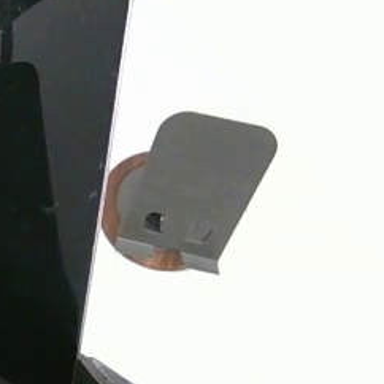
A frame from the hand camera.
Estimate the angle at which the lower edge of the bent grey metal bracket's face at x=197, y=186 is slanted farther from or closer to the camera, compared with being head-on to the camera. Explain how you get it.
Normal (right, down, forward): [0.06, 0.51, -0.86]
Result: 30° farther
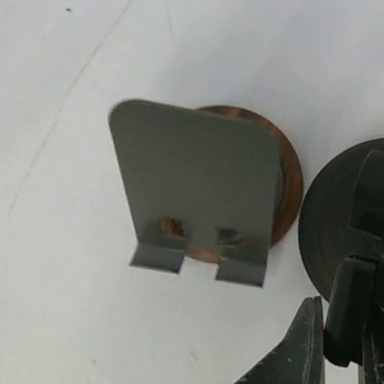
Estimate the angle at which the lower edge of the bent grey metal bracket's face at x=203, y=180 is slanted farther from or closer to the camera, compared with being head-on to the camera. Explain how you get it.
Normal (right, down, forward): [-0.28, 0.73, -0.62]
Result: 48° farther
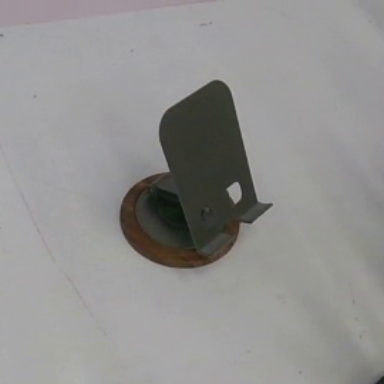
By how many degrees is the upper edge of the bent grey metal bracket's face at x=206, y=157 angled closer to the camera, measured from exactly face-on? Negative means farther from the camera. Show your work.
Normal (right, down, forward): [0.68, 0.12, -0.72]
Result: 7
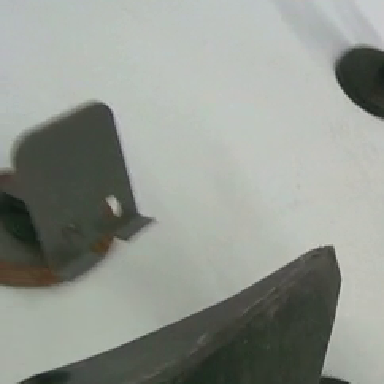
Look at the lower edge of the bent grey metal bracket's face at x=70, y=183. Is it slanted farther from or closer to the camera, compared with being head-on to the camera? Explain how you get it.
Normal (right, down, forward): [0.76, 0.27, -0.59]
Result: farther
